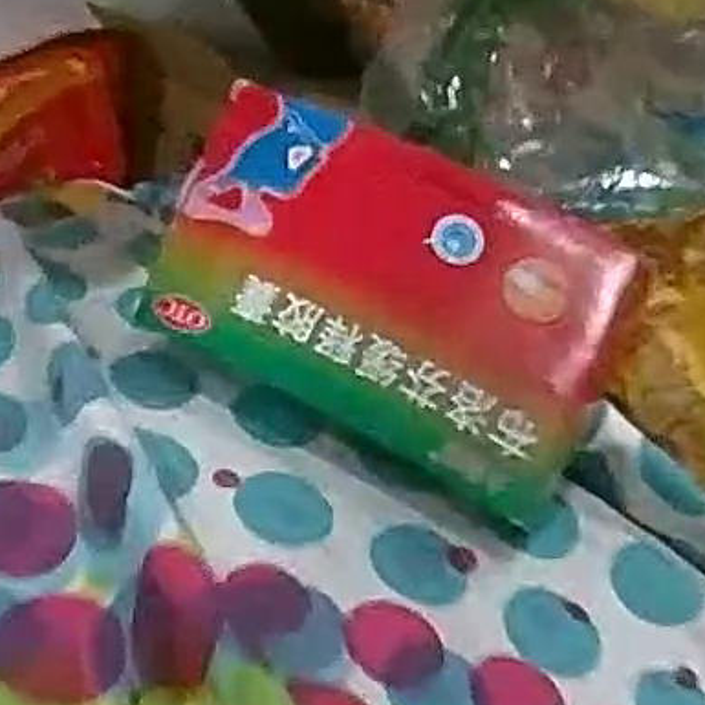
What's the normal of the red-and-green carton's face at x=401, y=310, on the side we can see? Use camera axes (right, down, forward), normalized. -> [-0.24, -0.20, -0.95]
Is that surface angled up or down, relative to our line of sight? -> Up
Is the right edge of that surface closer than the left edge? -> Yes
